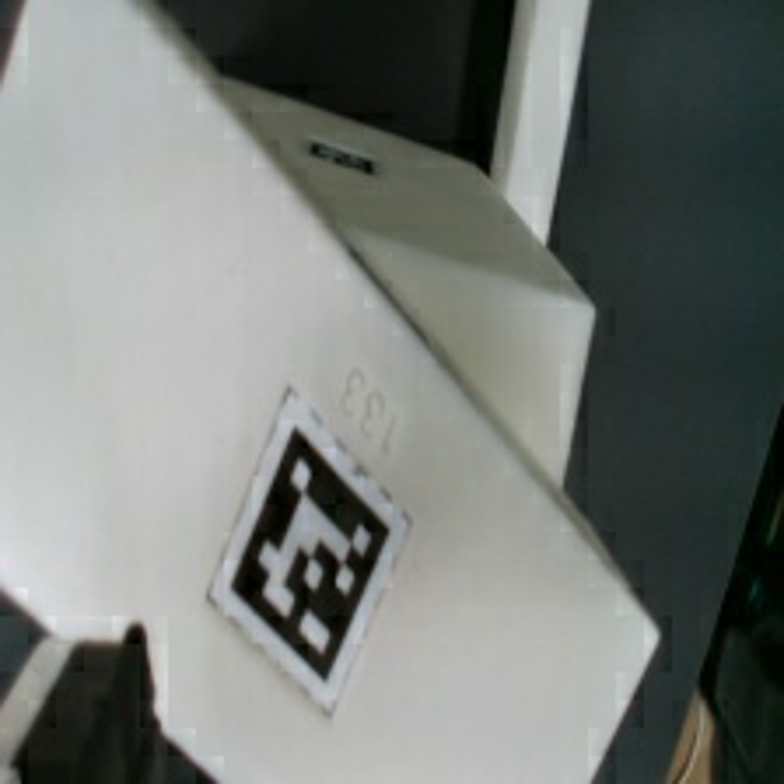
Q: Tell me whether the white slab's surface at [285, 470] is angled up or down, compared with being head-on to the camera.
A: Down
